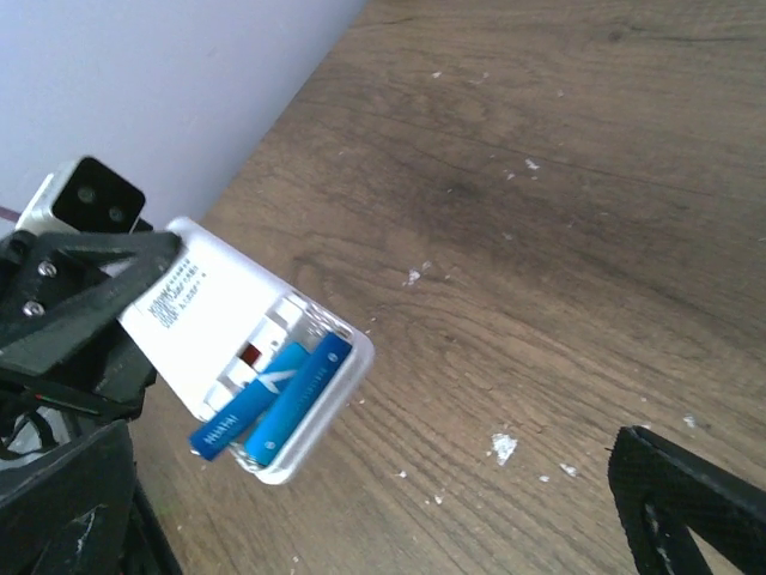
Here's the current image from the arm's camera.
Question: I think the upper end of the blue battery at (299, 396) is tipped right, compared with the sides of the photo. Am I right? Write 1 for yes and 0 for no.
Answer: 1

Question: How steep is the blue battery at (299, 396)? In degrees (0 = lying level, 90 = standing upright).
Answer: 5°.

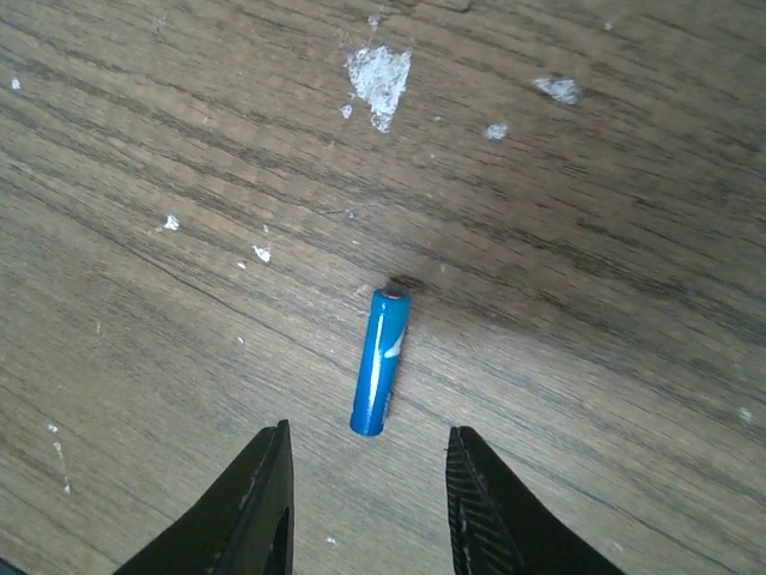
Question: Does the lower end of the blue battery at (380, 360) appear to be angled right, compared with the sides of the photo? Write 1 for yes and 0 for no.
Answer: 0

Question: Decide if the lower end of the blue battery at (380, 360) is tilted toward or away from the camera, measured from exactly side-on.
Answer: Away.

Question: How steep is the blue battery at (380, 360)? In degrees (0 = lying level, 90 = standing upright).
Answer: 0°.

